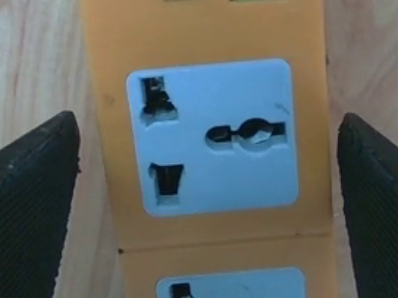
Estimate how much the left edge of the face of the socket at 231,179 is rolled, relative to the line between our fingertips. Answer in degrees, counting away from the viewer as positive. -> -1
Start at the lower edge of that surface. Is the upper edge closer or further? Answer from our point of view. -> Closer.
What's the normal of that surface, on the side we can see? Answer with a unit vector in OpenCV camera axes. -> x=-0.03, y=0.43, z=-0.90
